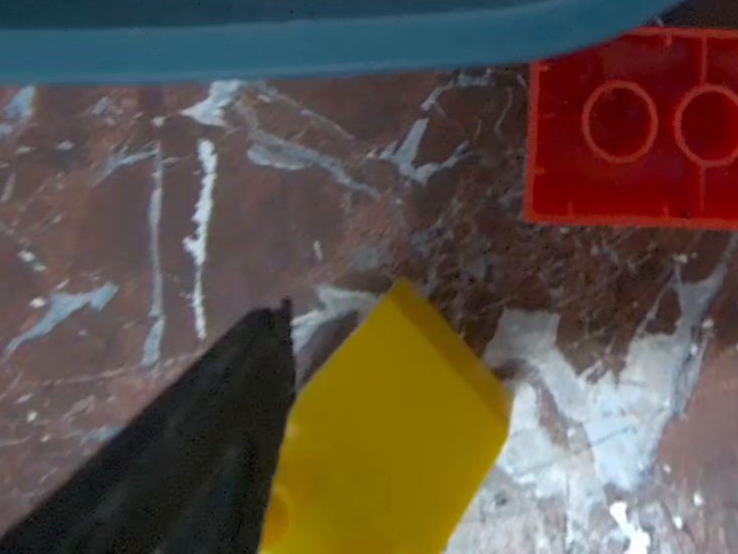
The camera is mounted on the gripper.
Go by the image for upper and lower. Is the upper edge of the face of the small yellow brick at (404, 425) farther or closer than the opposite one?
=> Farther
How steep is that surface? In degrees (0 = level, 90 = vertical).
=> 49°
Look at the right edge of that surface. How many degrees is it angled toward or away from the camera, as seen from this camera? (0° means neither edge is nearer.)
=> Away by 21°
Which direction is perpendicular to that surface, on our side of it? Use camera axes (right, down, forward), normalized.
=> x=0.32, y=-0.31, z=-0.90
